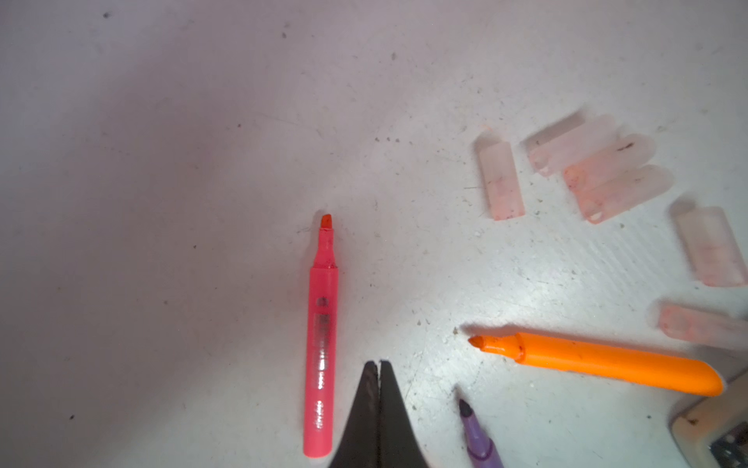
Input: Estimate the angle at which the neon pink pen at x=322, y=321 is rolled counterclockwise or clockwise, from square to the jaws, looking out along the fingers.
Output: CW by 3 degrees
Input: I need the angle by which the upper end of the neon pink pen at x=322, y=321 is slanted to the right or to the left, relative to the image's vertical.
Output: Right by 2 degrees
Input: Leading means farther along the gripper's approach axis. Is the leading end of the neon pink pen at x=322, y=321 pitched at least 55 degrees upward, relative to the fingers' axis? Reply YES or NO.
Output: YES
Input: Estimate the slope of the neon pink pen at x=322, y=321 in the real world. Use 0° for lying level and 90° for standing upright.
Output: 0 degrees
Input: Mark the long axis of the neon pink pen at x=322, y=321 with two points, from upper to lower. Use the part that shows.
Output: x=326, y=215 and x=316, y=458
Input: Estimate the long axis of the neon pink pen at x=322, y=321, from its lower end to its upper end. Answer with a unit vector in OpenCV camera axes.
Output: x=0.05, y=-1.00, z=-0.04
